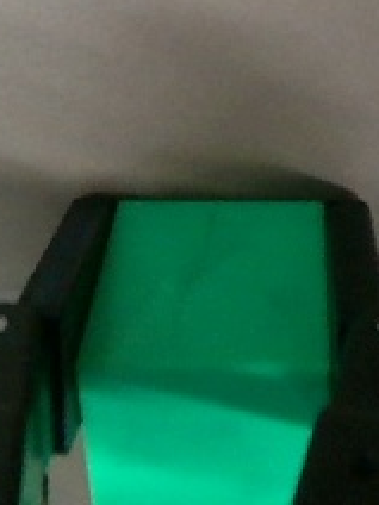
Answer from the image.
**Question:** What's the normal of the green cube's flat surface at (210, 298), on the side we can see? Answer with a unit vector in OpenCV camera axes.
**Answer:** x=-0.04, y=-0.72, z=-0.69

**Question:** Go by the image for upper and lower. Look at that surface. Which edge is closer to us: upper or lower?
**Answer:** The lower edge

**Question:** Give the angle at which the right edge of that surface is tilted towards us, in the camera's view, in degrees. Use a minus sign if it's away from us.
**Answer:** 2

